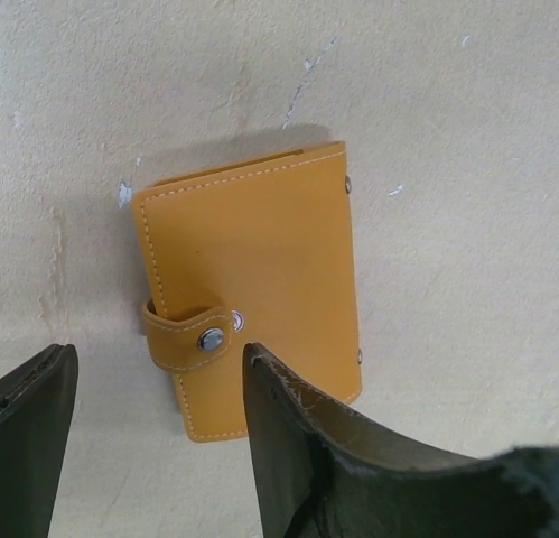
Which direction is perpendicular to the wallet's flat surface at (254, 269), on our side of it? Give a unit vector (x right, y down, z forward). x=0.42, y=0.29, z=-0.86
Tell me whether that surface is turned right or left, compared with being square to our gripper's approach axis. Right.
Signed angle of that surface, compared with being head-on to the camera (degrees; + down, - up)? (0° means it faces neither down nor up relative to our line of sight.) 19
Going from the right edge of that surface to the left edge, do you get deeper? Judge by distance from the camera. Nope.
